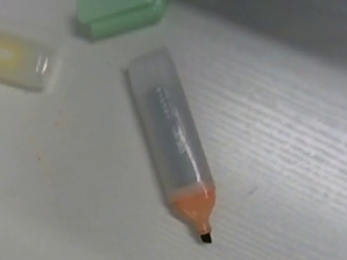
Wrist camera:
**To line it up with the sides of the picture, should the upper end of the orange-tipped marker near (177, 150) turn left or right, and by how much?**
Turn it right by 17 degrees

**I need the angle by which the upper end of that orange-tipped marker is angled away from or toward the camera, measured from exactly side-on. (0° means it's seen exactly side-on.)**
Away from the camera by 7 degrees

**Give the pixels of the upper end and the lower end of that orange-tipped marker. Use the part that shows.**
(147, 54) and (205, 244)

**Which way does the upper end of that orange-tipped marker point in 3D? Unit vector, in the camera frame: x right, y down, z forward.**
[-0.31, -0.94, 0.16]

